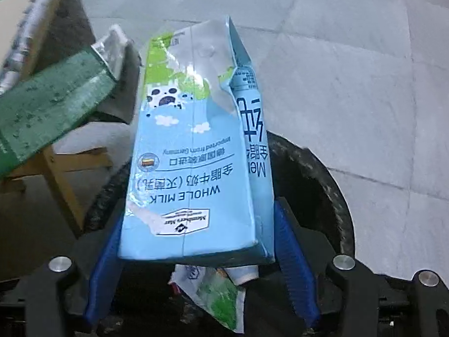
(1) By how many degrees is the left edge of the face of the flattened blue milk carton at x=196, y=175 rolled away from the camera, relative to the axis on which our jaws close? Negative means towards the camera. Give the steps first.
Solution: Normal (right, down, forward): x=-0.19, y=-0.50, z=-0.84
Line between the fingertips: x=1.00, y=0.00, z=0.08
Result: 15
